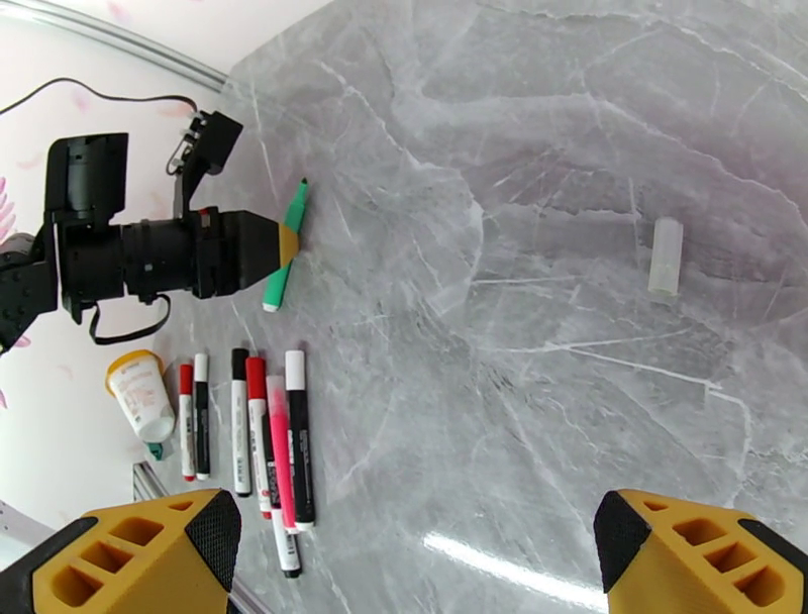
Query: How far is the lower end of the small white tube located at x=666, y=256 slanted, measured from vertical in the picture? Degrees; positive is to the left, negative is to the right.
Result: 6
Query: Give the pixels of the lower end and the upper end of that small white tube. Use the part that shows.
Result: x=661, y=295 and x=669, y=217
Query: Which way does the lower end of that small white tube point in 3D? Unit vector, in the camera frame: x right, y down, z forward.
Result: [-0.19, 0.98, 0.00]
